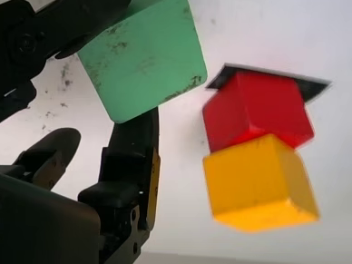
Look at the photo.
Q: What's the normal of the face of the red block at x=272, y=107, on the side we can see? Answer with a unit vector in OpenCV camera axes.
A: (0.42, -0.49, -0.77)
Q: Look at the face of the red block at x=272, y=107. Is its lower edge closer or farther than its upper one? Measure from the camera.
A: closer
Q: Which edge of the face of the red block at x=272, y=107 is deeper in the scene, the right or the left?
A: right
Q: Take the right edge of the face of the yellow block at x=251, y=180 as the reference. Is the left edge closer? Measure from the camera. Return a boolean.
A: false
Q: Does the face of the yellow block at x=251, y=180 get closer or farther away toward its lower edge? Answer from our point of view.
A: closer
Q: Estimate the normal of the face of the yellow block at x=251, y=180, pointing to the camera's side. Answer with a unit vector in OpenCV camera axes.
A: (-0.61, -0.31, -0.73)
